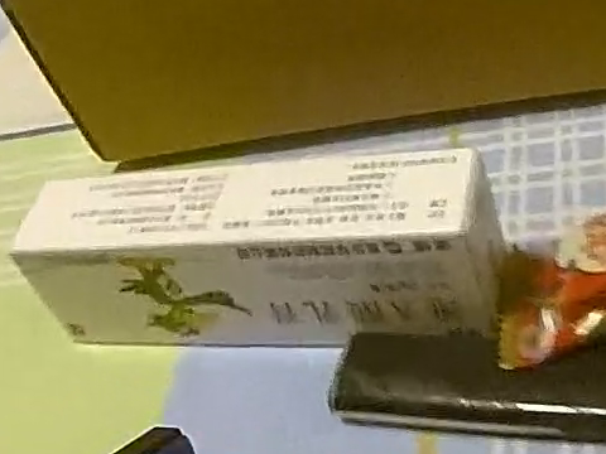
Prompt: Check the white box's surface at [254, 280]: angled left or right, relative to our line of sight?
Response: left

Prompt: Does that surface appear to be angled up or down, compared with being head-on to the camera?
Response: down

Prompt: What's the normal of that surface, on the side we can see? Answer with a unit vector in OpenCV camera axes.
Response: x=-0.29, y=0.67, z=-0.68

